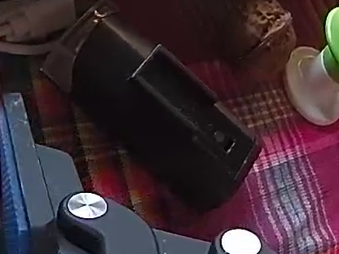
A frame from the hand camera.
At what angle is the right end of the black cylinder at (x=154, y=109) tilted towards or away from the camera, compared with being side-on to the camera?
4 degrees away from the camera
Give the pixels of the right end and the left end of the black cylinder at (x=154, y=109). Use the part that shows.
(x=238, y=189) and (x=69, y=30)
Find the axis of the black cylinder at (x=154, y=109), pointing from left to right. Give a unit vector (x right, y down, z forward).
(0.73, 0.68, 0.11)
